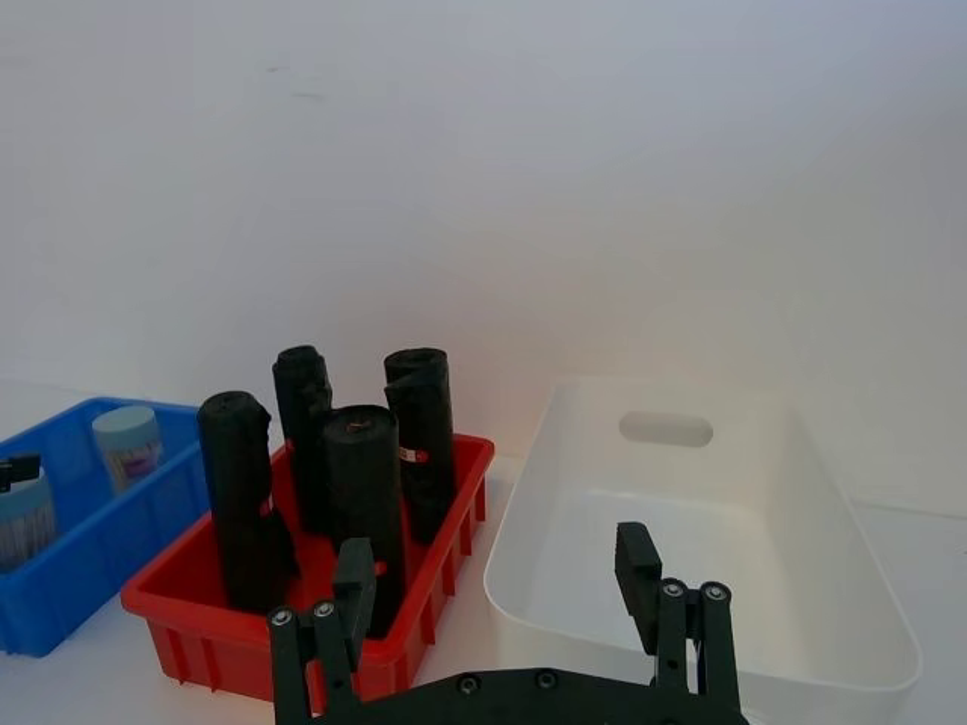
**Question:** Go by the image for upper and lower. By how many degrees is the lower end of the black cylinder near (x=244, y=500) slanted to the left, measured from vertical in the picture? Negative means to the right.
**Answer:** -12

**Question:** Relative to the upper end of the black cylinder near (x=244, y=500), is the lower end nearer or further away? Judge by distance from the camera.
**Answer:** further away

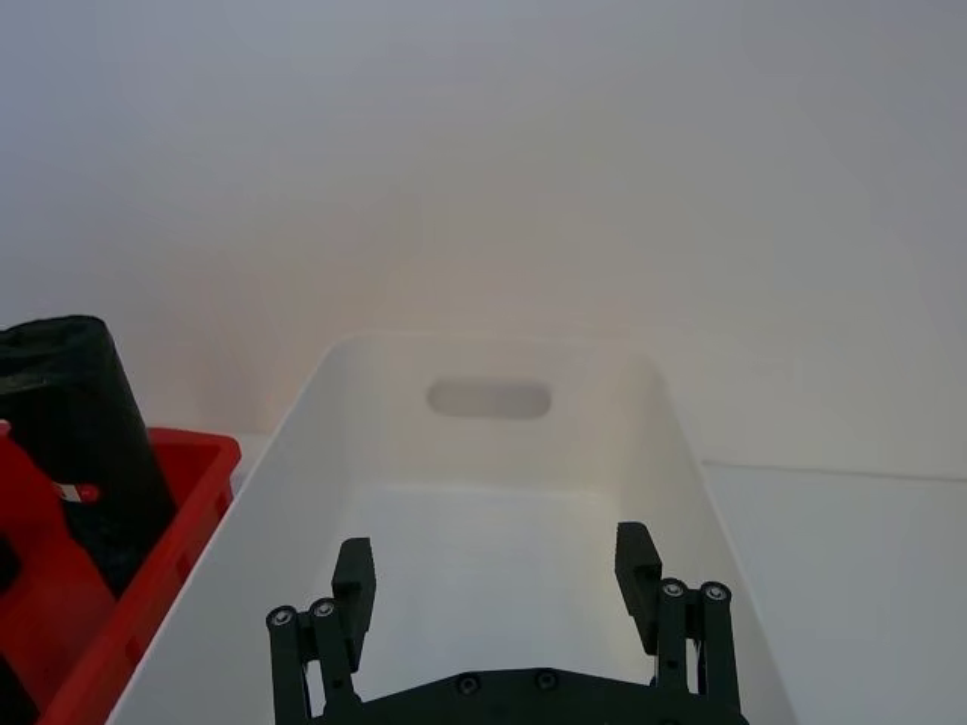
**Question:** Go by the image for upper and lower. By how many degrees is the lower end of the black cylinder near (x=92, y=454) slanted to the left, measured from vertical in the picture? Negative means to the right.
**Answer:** -21

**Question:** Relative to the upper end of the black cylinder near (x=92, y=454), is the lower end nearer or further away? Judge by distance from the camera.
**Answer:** further away

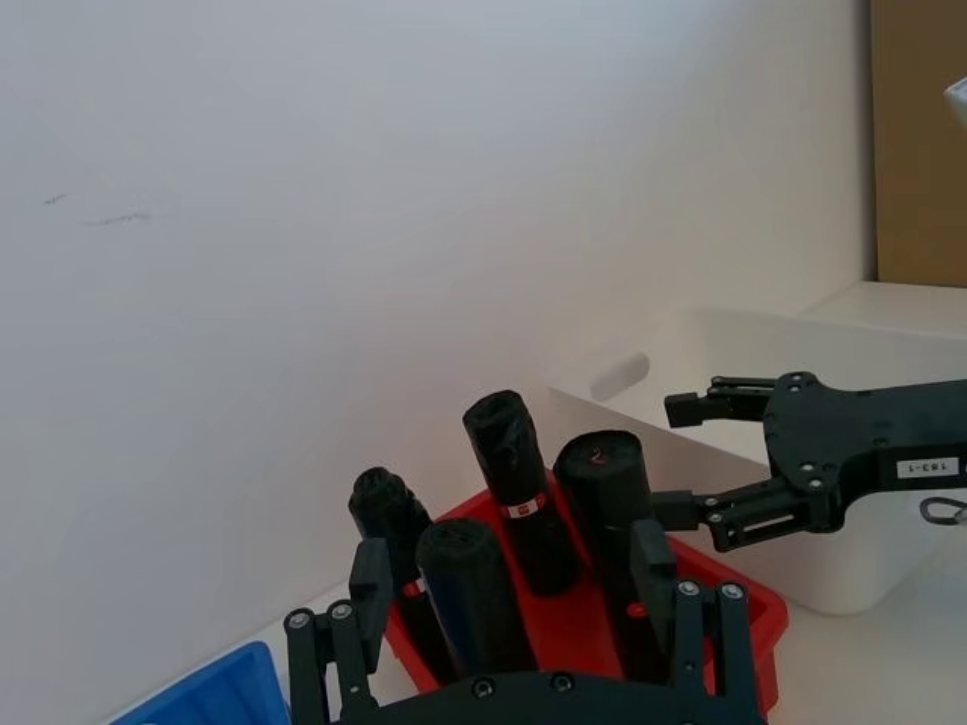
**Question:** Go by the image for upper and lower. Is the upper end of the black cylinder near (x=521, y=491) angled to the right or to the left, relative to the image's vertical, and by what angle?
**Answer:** 21 deg left

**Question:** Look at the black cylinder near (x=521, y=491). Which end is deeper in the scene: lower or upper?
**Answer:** lower

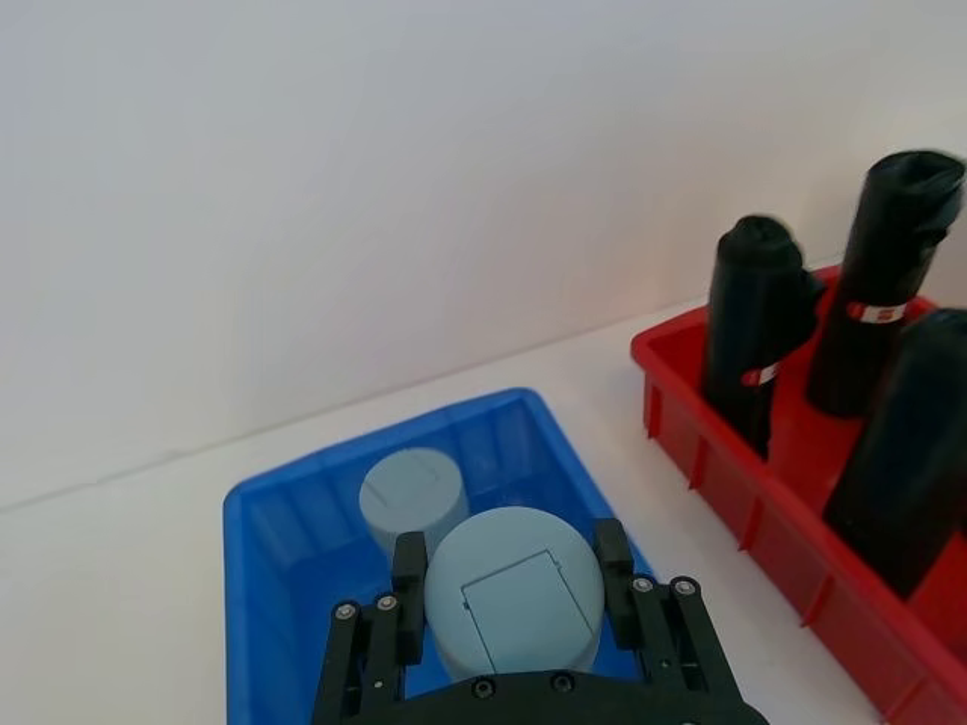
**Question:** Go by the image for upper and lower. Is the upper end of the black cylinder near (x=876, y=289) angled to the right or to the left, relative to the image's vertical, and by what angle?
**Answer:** 21 deg right

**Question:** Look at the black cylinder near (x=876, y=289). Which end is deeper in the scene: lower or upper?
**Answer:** lower

